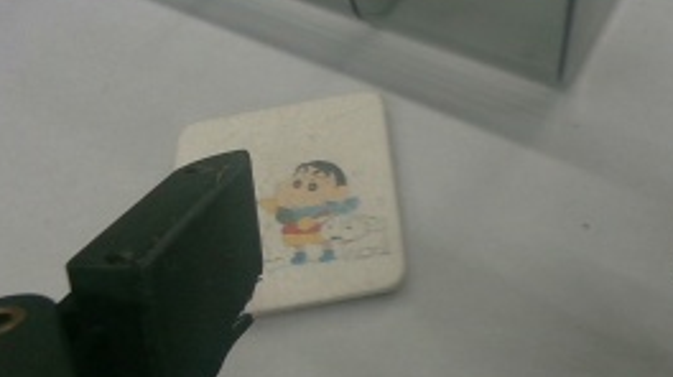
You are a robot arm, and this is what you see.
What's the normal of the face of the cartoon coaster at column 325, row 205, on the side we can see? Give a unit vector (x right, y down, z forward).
x=-0.23, y=-0.47, z=-0.85

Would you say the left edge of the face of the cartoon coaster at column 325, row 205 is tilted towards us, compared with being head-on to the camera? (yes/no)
no

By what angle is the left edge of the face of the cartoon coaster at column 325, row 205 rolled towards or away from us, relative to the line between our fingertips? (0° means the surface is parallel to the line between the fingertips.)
5 deg away

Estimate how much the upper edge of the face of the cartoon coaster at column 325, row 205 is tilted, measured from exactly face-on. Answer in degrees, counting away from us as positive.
27

